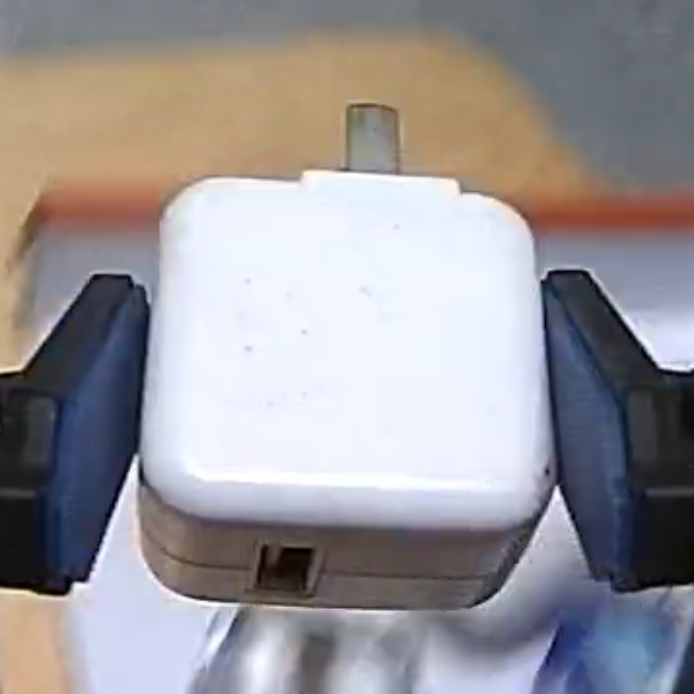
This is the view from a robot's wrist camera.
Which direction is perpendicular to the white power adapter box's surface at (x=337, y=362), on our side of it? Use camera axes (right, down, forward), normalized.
x=0.03, y=-0.52, z=-0.85
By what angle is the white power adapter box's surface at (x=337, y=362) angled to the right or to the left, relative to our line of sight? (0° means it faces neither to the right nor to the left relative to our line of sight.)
right by 2 deg
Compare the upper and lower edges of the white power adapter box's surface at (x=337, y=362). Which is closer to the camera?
lower
